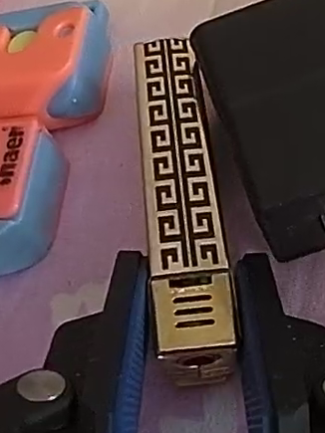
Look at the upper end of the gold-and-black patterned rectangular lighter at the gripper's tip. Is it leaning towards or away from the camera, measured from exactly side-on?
Away.
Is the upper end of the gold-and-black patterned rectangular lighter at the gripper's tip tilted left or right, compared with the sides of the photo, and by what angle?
Left by 7 degrees.
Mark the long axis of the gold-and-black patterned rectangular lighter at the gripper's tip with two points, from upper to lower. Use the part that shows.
(x=161, y=39) and (x=204, y=384)
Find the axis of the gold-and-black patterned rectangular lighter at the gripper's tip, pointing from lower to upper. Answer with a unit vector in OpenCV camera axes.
(-0.09, -0.86, 0.49)
